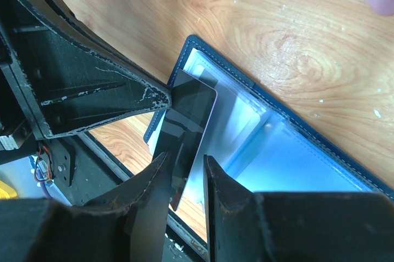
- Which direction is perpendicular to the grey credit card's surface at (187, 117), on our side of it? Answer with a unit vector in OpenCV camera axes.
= (-0.55, 0.11, -0.83)
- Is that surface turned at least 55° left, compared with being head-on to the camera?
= No.
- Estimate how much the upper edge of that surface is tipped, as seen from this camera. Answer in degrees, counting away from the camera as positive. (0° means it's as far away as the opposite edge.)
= -4
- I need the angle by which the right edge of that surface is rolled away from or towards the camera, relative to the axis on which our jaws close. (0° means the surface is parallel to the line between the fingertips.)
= 33° towards the camera.
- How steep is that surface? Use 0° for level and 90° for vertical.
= 10°.
